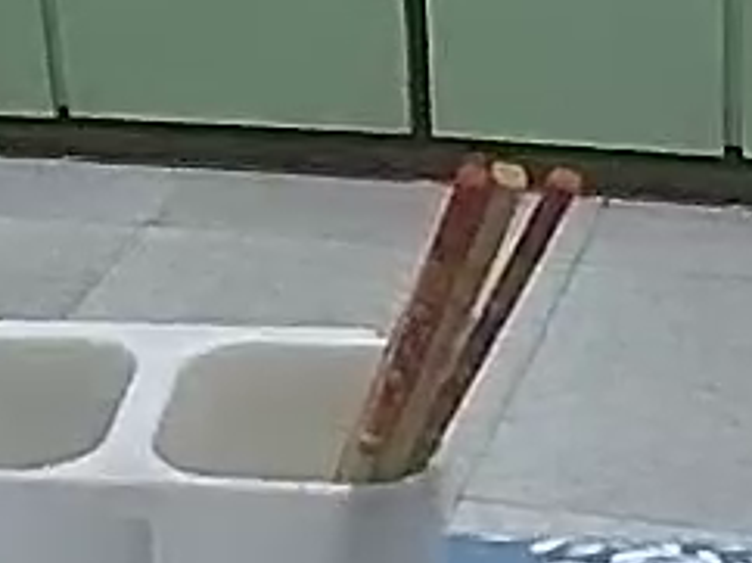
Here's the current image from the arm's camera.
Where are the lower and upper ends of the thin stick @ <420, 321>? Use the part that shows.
<348, 483> and <491, 159>
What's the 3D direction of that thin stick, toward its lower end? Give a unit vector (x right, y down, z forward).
[-0.26, 0.64, 0.72]
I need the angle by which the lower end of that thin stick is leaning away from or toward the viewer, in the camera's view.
47 deg away
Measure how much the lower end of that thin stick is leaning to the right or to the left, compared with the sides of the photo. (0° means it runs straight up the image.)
24 deg left
